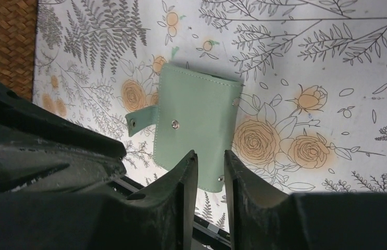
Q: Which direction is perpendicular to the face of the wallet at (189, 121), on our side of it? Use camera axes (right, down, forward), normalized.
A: (-0.58, 0.25, -0.78)
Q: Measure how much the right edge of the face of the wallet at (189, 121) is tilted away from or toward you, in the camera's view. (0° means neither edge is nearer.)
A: toward by 37°
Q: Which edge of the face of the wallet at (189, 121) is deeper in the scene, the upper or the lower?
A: lower
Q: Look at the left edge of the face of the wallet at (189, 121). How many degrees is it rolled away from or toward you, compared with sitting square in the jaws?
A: away by 30°
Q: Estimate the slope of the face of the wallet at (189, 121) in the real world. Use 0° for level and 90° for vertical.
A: 1°
